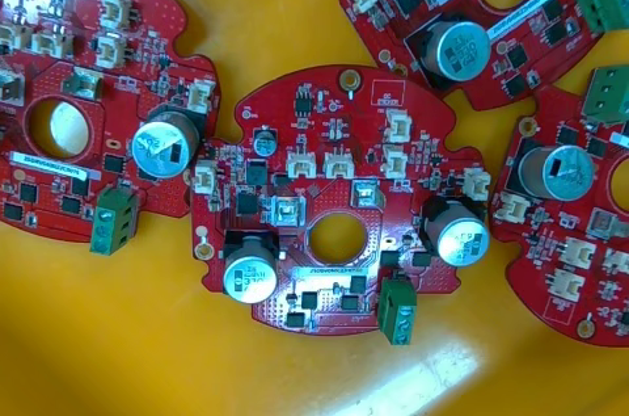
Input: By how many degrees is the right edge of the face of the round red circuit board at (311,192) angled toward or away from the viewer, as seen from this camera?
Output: Away from the viewer by 5°.
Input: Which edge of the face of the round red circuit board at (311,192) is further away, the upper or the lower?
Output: The lower edge.
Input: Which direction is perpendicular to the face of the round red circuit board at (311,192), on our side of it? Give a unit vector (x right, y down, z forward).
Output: [0.09, 0.38, -0.92]
